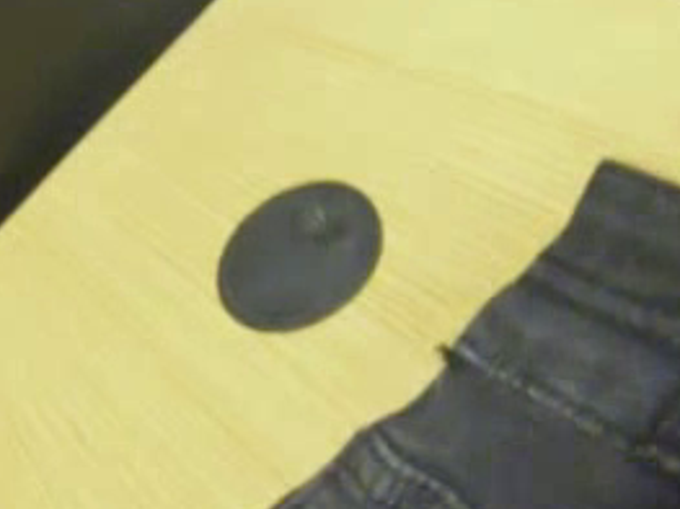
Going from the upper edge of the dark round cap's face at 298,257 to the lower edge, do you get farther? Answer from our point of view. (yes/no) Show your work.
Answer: Normal (right, down, forward): (-0.45, -0.55, -0.70)
Result: no
